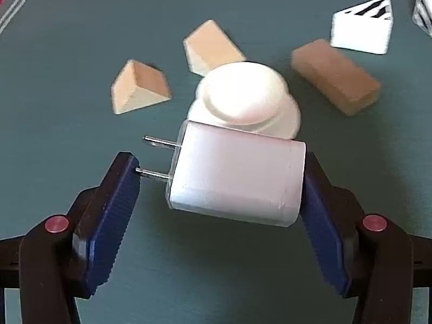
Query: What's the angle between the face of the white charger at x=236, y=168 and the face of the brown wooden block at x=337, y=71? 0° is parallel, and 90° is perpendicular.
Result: 15 degrees
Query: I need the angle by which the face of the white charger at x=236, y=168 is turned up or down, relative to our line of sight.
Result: 20 degrees up
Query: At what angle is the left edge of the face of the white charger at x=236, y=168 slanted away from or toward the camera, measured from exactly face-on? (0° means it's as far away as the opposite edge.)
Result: 6 degrees toward
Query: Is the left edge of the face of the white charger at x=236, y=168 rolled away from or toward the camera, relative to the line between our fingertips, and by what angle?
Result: 2 degrees toward
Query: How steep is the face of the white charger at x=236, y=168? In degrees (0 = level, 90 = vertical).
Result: 15 degrees
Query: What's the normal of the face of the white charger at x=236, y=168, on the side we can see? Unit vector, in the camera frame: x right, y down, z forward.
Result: (0.04, -0.35, -0.94)
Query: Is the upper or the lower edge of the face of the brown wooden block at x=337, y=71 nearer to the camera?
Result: lower
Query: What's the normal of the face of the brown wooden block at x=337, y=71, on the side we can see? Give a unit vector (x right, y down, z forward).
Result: (-0.12, -0.52, -0.84)
